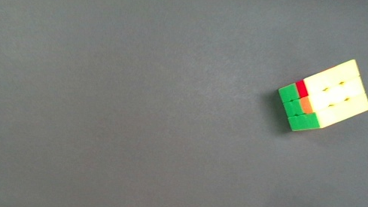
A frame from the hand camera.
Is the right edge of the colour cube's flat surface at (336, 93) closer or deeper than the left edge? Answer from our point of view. Deeper.
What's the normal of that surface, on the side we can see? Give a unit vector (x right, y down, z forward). (0.17, -0.14, -0.97)
